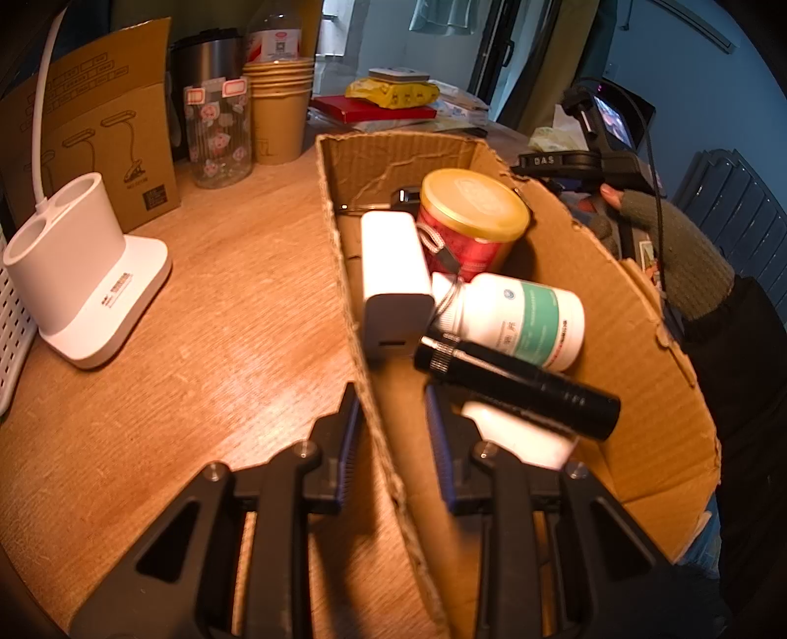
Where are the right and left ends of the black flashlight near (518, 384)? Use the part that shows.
(617, 422) and (418, 344)
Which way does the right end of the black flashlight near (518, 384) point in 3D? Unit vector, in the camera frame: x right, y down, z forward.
(0.87, 0.34, -0.35)
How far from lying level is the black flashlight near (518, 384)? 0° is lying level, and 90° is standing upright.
12°
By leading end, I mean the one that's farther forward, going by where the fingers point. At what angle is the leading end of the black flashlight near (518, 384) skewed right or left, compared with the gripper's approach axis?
Left by 63°
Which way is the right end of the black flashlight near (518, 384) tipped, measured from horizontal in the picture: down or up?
Down
